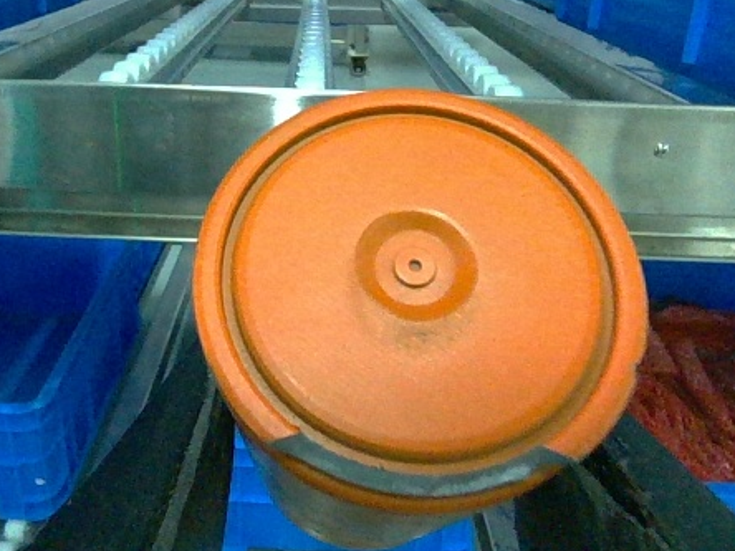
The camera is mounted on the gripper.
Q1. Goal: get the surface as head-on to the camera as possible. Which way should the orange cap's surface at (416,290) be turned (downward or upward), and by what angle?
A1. Turn it down by 5 deg.

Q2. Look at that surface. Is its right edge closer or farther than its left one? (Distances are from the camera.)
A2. Farther.

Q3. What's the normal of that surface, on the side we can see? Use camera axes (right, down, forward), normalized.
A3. (0.10, -0.11, -0.99)

